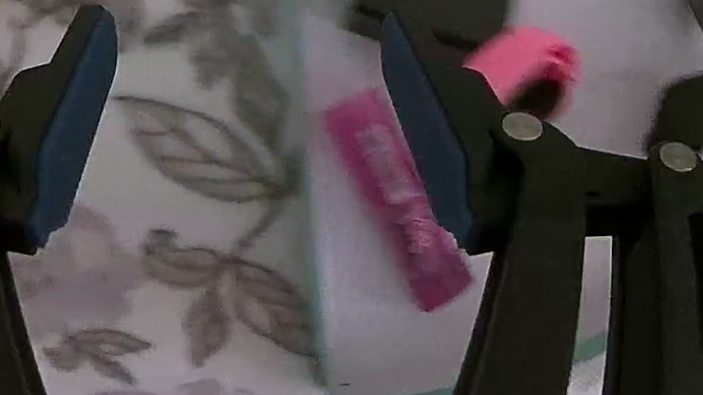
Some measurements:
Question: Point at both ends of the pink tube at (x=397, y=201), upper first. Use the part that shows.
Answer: (x=347, y=97) and (x=447, y=302)

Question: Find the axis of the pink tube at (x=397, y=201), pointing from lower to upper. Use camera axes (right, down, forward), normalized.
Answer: (-0.42, -0.89, -0.15)

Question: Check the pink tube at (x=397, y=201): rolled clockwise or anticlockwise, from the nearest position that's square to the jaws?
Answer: Anticlockwise

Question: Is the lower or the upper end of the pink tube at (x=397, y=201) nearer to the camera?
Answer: Upper

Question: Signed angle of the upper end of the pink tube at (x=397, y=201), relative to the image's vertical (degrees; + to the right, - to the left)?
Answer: -26

